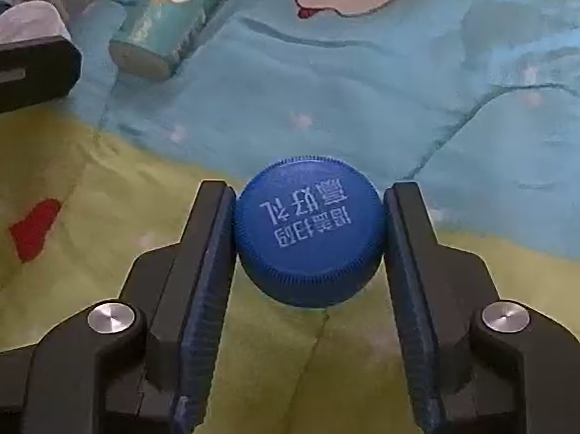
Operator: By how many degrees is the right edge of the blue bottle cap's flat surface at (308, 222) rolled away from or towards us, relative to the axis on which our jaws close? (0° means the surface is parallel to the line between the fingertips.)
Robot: 4 deg towards
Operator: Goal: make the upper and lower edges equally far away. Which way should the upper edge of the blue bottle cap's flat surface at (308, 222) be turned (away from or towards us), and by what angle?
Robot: turn it 22 deg towards us
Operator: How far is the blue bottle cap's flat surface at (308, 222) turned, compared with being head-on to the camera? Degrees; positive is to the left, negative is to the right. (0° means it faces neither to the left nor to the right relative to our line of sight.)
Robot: 5
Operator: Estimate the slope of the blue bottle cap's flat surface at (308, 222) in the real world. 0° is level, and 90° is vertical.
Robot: 5 deg
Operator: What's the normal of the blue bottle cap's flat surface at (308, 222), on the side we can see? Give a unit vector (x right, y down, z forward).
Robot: (-0.11, -0.38, -0.92)
